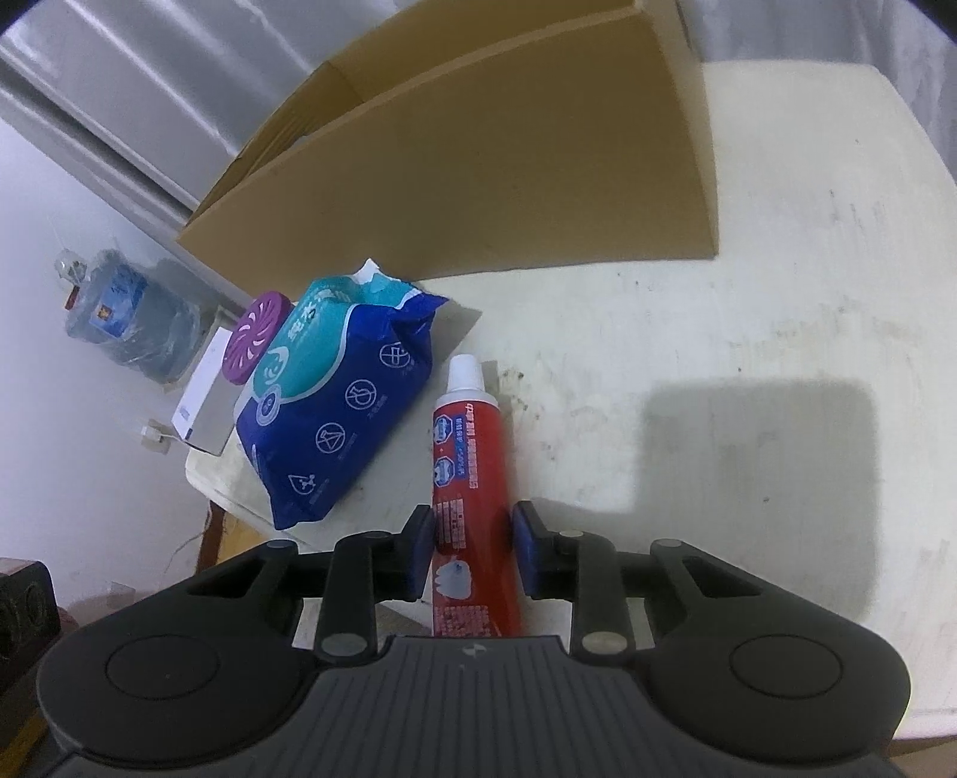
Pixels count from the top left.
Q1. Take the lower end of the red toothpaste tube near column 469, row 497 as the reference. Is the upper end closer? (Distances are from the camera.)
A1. no

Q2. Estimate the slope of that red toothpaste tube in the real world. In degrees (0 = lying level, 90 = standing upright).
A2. 1°

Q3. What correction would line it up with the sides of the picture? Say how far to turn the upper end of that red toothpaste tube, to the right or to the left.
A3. turn it right by 3°

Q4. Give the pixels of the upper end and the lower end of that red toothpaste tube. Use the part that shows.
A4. column 462, row 354 and column 477, row 638

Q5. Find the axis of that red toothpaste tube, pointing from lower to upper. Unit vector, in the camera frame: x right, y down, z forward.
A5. x=-0.06, y=-0.85, z=0.53

